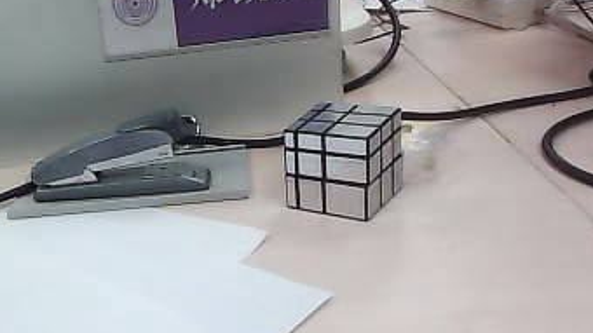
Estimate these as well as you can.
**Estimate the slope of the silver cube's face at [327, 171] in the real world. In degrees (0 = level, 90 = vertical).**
85°

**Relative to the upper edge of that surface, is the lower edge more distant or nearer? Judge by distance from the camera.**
more distant

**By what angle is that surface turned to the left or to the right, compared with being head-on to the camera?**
to the left by 33°

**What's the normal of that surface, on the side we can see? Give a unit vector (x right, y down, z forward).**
(-0.55, 0.28, -0.79)

